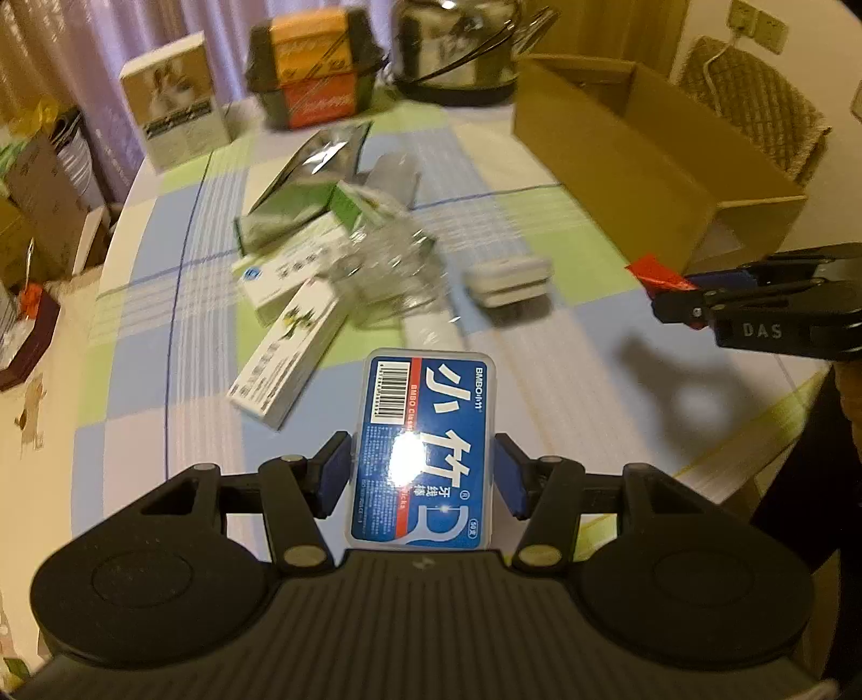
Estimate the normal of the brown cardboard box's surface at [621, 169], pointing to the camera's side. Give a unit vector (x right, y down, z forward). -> [-0.94, 0.30, -0.14]
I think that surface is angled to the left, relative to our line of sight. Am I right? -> Yep
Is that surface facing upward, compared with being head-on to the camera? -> Nope
